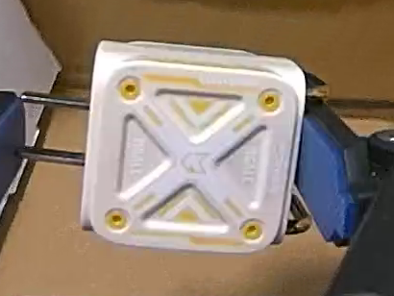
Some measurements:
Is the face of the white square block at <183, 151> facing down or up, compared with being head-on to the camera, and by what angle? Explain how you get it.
Normal (right, down, forward): x=-0.01, y=0.32, z=-0.95
Result: down by 19°

